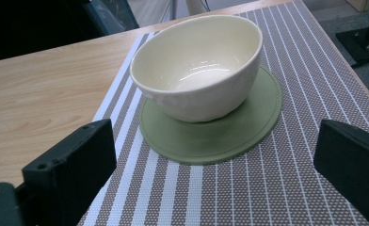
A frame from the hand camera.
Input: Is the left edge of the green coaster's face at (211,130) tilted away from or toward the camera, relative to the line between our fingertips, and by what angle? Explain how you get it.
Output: Normal (right, down, forward): (-0.29, -0.65, -0.70)
Line between the fingertips: (1.00, 0.01, -0.06)
Result: away by 15°
